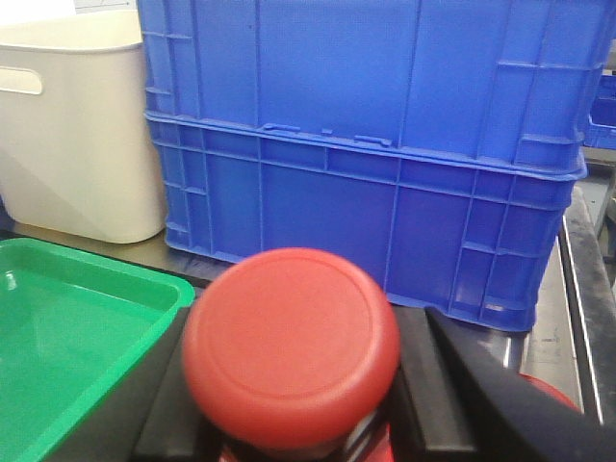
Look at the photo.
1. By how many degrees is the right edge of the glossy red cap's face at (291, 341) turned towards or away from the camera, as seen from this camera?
towards the camera by 2 degrees
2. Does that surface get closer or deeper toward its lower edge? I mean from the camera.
closer
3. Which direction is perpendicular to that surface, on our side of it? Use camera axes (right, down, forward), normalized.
[0.00, -0.71, -0.71]
